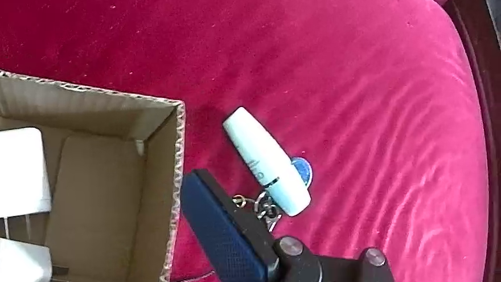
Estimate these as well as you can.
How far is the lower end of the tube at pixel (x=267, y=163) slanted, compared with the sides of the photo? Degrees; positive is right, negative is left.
36
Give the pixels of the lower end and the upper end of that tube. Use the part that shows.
(x=300, y=212) and (x=230, y=115)
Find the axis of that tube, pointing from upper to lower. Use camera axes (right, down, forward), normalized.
[0.63, 0.77, 0.05]
